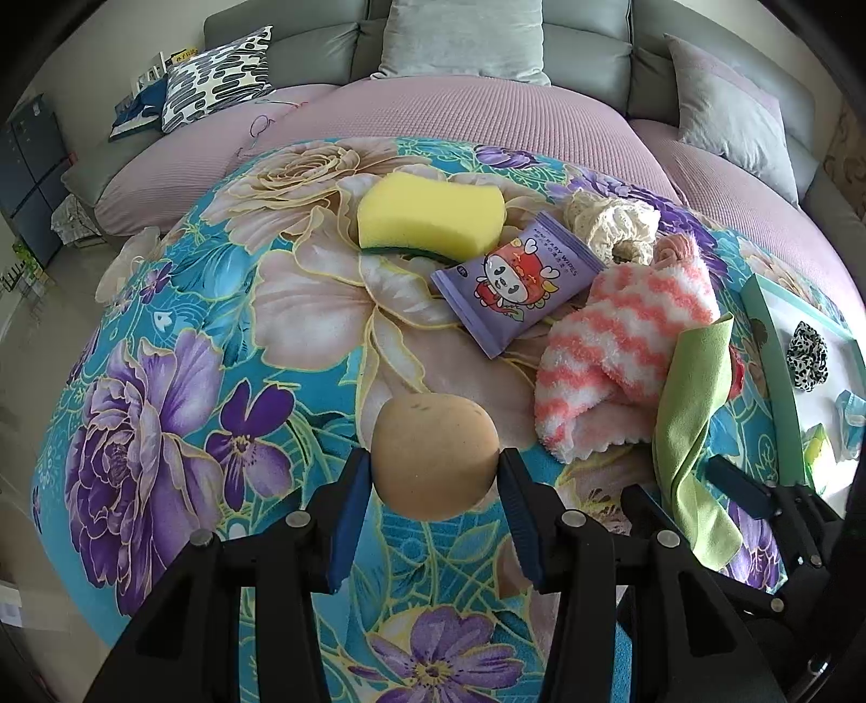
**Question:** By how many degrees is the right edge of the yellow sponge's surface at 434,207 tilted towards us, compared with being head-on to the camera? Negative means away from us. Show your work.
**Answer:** Normal (right, down, forward): x=0.04, y=-0.48, z=-0.88
Result: -4

